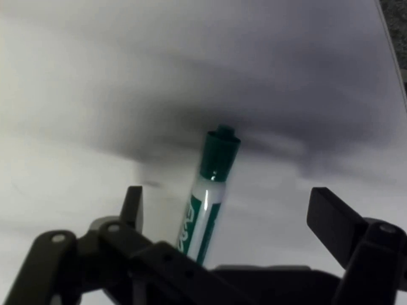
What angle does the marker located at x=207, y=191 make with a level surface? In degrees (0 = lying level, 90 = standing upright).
2 degrees.
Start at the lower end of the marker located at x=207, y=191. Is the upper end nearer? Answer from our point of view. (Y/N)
Y
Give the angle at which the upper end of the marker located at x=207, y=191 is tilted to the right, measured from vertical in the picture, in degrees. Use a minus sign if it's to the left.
17
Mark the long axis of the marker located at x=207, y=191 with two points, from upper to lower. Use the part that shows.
x=227, y=126 and x=187, y=259
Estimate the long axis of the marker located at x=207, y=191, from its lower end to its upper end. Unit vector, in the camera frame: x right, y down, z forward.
x=0.25, y=-0.91, z=-0.33
